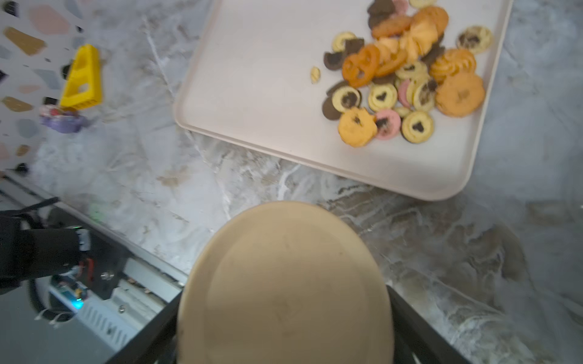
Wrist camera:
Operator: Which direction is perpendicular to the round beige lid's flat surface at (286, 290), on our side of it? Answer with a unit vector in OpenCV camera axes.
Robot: x=-0.01, y=-0.20, z=-0.98
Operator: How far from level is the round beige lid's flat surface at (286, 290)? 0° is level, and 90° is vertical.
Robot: 15 degrees
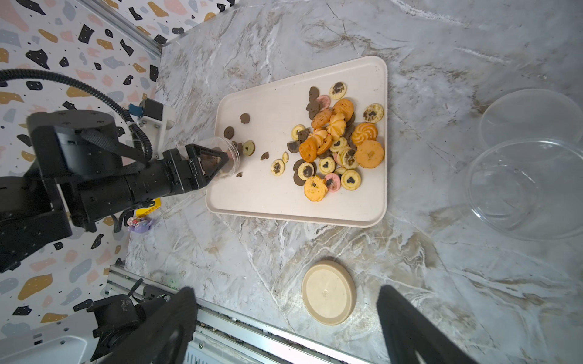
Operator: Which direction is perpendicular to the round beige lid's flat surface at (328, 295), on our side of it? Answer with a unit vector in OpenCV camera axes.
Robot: x=-0.45, y=-0.12, z=-0.88
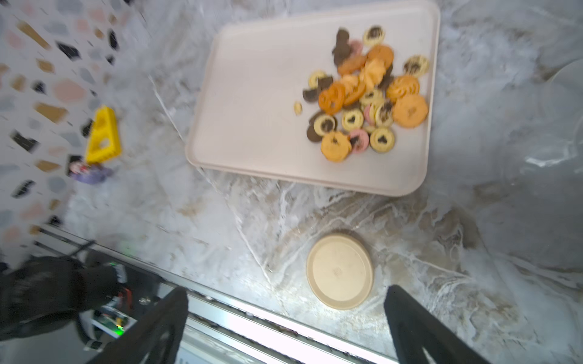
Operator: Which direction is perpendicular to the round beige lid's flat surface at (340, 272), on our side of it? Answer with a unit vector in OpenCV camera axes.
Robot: x=-0.30, y=-0.14, z=-0.94
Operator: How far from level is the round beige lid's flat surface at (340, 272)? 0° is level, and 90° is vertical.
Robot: 3 degrees
